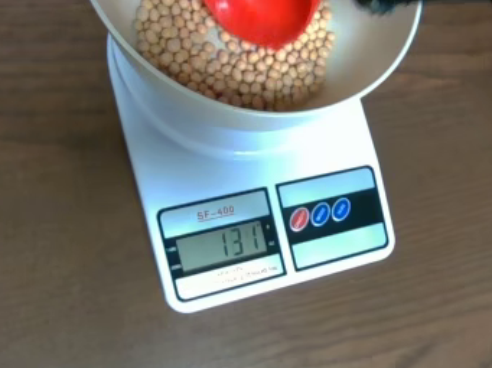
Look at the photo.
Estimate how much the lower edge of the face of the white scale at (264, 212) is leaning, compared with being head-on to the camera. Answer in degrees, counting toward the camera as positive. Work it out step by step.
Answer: Normal (right, down, forward): (0.21, -0.15, -0.97)
Result: 5
